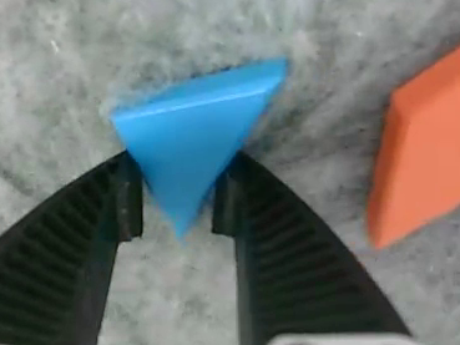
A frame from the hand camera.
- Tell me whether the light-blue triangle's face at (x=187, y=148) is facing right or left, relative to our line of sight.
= left
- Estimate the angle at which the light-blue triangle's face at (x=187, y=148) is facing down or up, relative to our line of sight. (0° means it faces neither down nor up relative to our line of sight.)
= 40 degrees down
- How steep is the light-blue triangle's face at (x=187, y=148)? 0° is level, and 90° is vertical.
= 8 degrees
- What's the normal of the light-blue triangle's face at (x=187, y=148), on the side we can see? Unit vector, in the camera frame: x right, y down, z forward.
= (-0.15, 0.66, -0.74)
